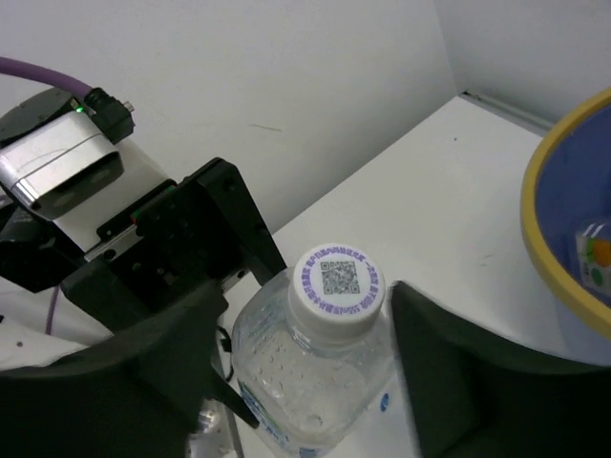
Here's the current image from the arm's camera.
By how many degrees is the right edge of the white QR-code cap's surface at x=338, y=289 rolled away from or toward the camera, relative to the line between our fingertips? 6° away from the camera
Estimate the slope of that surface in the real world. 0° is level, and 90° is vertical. 35°
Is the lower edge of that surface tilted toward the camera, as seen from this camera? Yes
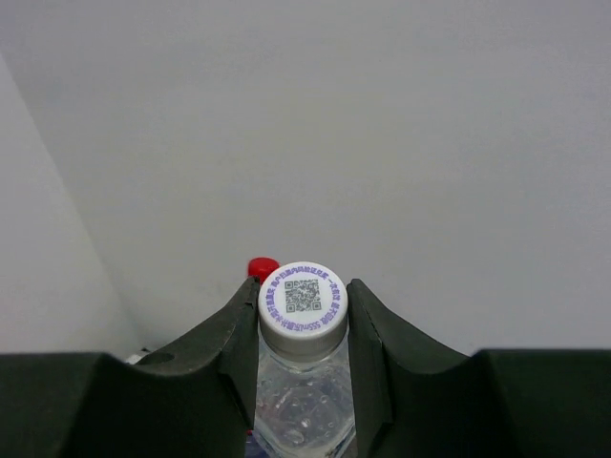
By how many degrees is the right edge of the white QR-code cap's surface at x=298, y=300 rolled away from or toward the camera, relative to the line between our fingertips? 3° toward the camera
